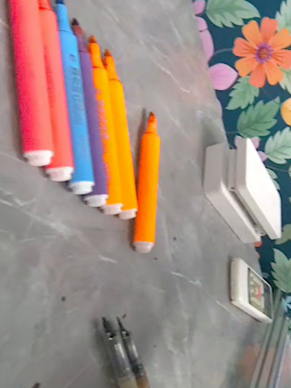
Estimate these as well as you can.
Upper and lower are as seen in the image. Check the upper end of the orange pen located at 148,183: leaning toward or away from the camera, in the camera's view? away
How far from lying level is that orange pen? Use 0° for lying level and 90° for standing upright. 0 degrees
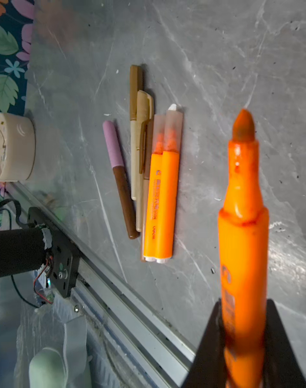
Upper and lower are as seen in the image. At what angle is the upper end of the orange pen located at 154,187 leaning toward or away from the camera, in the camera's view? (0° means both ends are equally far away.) toward by 3 degrees
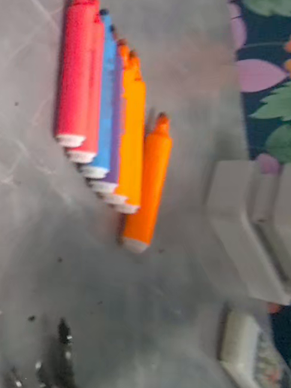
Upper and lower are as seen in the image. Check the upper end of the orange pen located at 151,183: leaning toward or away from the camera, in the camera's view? away
